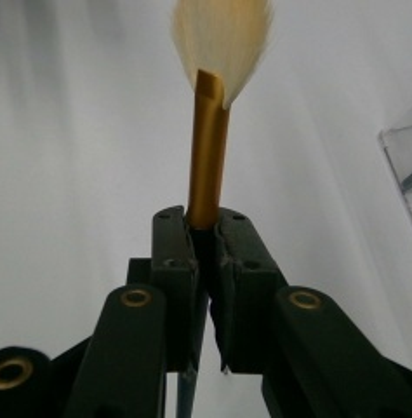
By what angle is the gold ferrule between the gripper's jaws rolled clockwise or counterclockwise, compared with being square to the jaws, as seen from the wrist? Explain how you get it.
Ends: lower (x=202, y=228); upper (x=213, y=70)
Axis, upper to lower (right, down, forward): (-0.06, 0.89, 0.46)
Fingers: (-0.12, -0.31, 0.94)
Result: 0 deg

